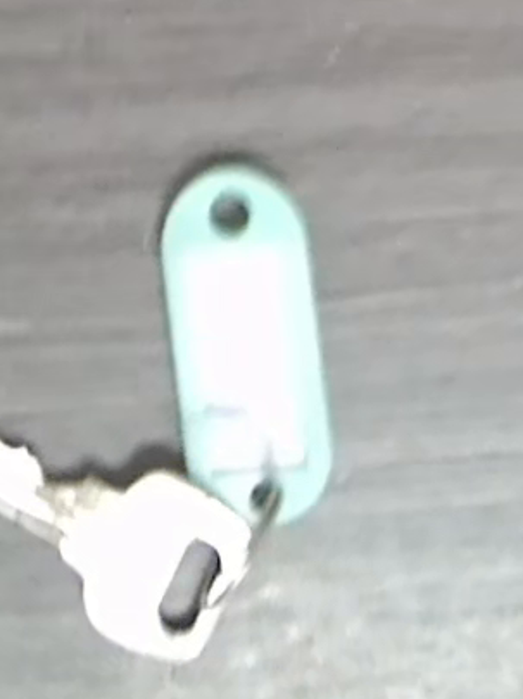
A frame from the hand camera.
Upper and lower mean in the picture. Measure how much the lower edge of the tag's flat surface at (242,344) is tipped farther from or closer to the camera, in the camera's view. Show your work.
Normal (right, down, forward): [0.06, 0.35, -0.94]
Result: Farther by 20 deg

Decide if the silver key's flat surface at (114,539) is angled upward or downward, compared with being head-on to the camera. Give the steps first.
Normal (right, down, forward): [0.09, 0.37, -0.92]
Result: Down

